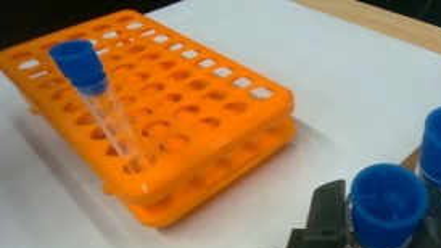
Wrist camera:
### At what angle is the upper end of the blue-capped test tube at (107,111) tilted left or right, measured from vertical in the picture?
30° left

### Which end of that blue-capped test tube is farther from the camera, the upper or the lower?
the lower end

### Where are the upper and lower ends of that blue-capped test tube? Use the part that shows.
(66,41) and (142,171)

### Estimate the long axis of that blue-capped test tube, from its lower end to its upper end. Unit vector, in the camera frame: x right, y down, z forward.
(-0.18, -0.74, -0.64)

